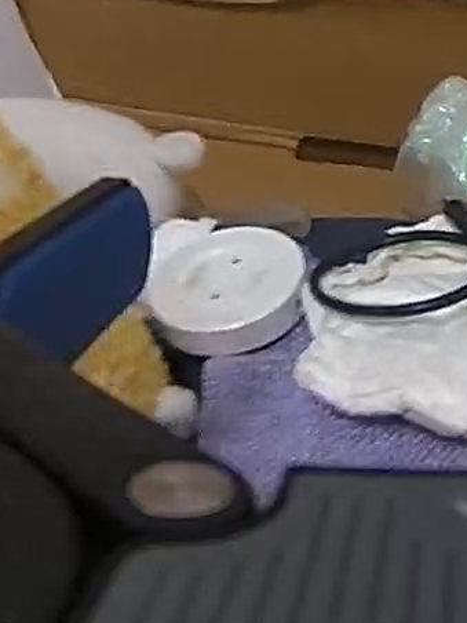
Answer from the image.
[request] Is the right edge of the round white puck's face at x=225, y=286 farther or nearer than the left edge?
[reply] Nearer.
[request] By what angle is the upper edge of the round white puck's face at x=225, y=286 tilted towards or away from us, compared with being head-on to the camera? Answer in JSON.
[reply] {"direction": "away", "degrees": 51}
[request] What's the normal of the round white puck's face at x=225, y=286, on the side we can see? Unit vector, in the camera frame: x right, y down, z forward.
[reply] x=-0.24, y=-0.73, z=-0.64
